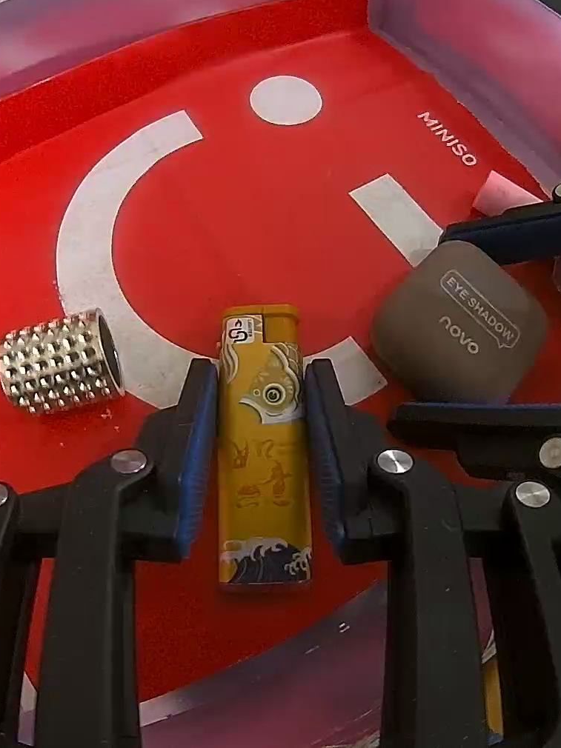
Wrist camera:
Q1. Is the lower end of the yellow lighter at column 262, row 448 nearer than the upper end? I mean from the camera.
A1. yep

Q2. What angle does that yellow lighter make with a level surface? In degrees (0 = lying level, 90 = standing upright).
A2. 2 deg

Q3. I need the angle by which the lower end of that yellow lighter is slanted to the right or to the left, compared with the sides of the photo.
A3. 0 deg

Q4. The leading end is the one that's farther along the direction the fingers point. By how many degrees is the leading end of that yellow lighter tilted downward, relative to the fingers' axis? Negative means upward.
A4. -39

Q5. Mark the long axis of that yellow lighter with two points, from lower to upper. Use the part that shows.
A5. column 263, row 589 and column 261, row 304

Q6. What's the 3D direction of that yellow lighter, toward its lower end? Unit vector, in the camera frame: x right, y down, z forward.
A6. x=0.03, y=0.93, z=-0.36

